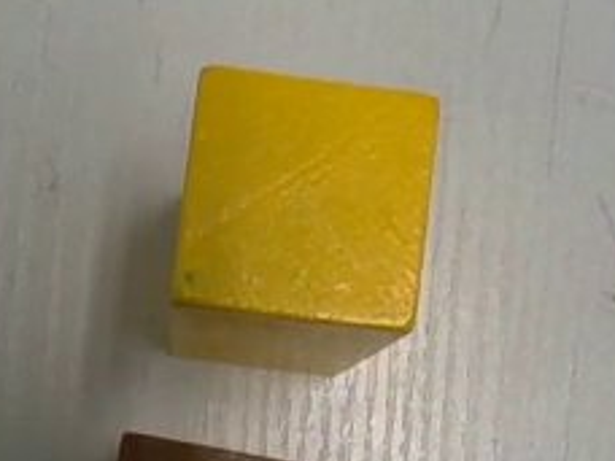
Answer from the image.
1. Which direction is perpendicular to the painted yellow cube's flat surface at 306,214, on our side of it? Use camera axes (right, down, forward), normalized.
[0.15, -0.19, -0.97]
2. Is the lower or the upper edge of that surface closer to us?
lower
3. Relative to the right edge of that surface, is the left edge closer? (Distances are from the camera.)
yes
